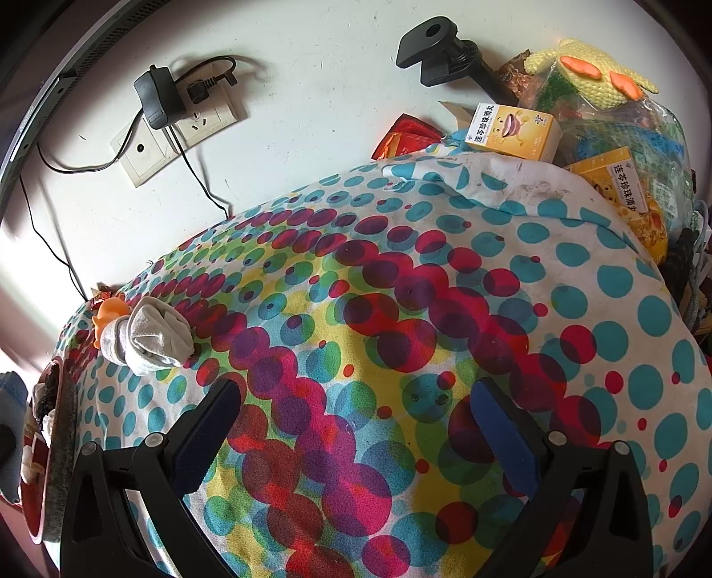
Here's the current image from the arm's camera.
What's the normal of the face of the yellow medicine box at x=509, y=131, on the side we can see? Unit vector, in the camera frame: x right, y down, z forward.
x=-0.82, y=-0.08, z=-0.57
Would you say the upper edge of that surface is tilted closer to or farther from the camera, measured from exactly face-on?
farther
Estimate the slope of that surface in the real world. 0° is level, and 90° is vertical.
47°
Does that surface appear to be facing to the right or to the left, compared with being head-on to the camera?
left
